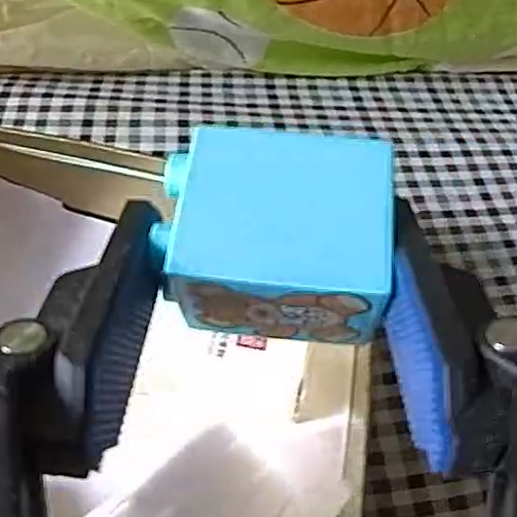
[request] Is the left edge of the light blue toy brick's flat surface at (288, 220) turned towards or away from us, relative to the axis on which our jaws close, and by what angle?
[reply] away by 1 deg
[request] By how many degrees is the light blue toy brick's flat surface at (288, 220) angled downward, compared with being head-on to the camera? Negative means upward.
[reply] -24
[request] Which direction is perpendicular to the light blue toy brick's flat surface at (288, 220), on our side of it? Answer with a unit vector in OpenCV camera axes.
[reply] [-0.01, -0.35, -0.94]
